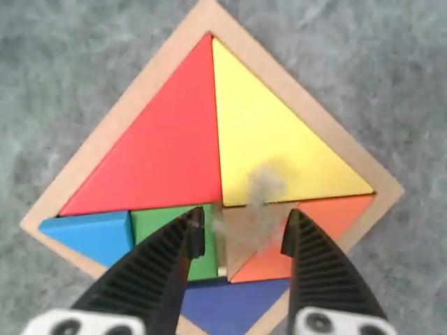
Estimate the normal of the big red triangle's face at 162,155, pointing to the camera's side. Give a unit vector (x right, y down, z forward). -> (0.07, 0.23, -0.97)
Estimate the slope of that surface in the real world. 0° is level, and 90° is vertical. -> 3°
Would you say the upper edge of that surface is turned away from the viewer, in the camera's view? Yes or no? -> no
